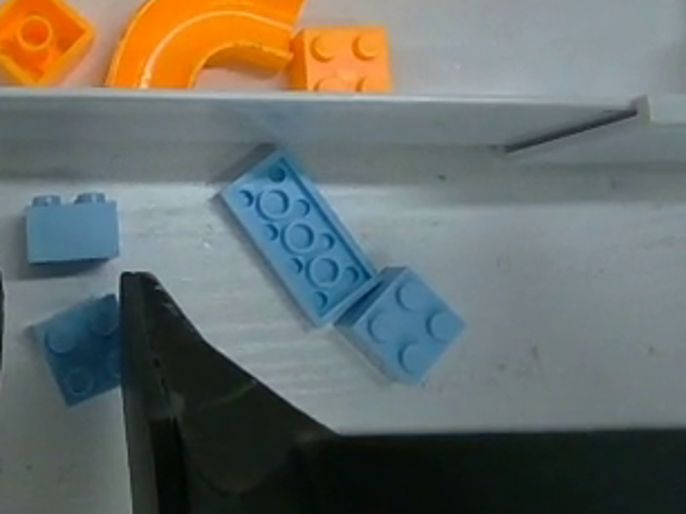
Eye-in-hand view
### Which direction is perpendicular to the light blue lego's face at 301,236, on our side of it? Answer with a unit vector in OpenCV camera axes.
(0.33, -0.01, -0.94)

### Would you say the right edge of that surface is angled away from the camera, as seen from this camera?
yes

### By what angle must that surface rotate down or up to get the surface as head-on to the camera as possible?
turn it down by 2°

